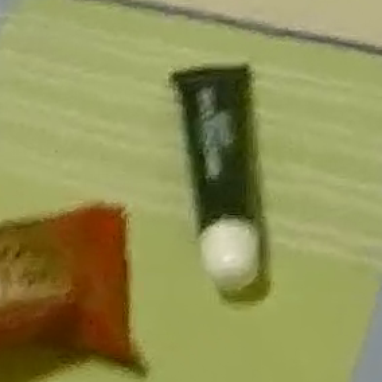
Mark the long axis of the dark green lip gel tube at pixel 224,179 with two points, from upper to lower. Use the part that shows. 214,66 and 234,292
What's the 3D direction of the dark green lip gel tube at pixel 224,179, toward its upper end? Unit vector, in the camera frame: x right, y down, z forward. x=-0.04, y=-0.75, z=0.66
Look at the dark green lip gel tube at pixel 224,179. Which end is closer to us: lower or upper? lower
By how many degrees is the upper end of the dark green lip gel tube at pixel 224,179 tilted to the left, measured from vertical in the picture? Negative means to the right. 5
